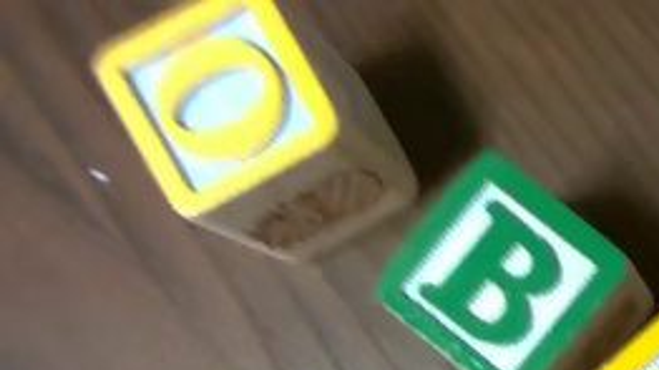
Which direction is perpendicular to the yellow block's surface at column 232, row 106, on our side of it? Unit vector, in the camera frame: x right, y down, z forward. x=-0.45, y=-0.30, z=-0.84
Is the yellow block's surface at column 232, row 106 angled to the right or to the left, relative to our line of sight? to the left
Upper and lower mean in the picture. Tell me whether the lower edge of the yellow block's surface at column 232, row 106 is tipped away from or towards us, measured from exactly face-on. towards us
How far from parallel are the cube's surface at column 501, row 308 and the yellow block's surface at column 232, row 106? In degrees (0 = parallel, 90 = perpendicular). 0 degrees
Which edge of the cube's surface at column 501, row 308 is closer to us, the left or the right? the right edge
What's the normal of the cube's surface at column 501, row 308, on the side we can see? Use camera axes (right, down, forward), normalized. x=-0.45, y=-0.30, z=-0.84
